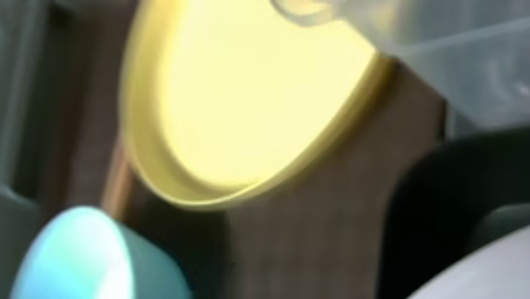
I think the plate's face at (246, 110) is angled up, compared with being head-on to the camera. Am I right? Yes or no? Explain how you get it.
Normal (right, down, forward): (-0.66, -0.35, -0.66)
Result: Yes.
